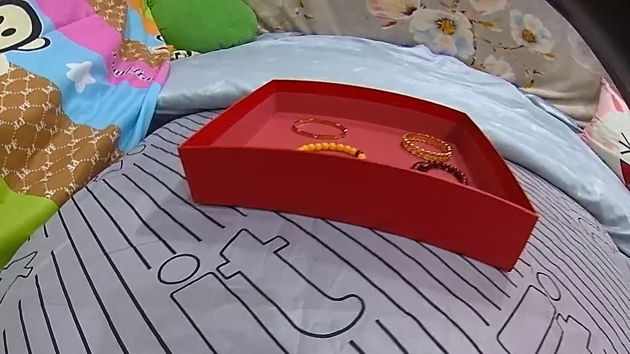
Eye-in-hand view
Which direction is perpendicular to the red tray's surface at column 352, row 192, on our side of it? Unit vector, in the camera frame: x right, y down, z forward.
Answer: [-0.19, 0.49, -0.85]
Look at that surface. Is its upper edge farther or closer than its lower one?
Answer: closer
